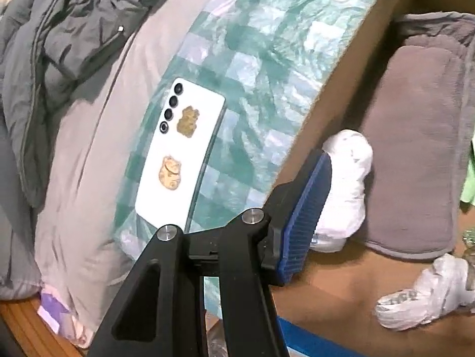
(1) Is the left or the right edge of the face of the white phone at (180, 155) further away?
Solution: left
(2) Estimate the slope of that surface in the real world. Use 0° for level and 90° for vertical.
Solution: 1 deg
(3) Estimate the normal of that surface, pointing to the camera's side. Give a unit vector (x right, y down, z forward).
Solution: x=-0.40, y=-0.03, z=-0.92
